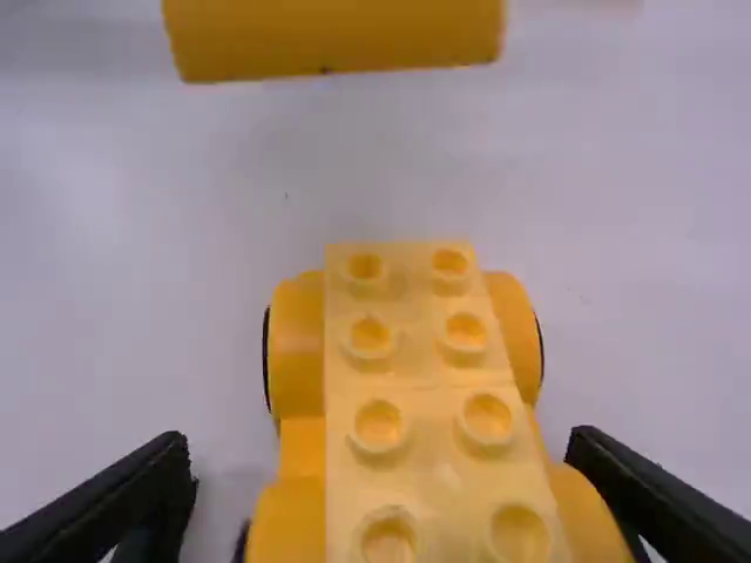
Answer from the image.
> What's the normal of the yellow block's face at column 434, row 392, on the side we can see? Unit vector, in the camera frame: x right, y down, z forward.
(0.01, -0.68, -0.73)
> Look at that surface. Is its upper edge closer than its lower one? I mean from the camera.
Nope.
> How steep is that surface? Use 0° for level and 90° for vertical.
1°.
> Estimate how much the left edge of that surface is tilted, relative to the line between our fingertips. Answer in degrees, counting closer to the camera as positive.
2
